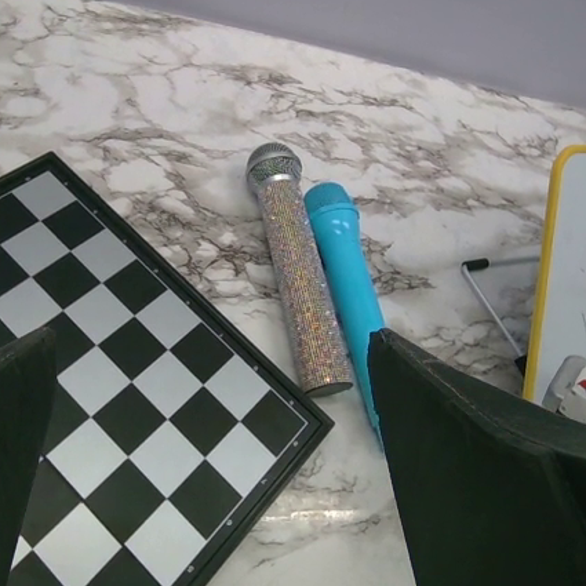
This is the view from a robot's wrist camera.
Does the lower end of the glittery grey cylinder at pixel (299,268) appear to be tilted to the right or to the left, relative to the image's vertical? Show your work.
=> Ends: lower (333,393); upper (265,144)
Result: To the right.
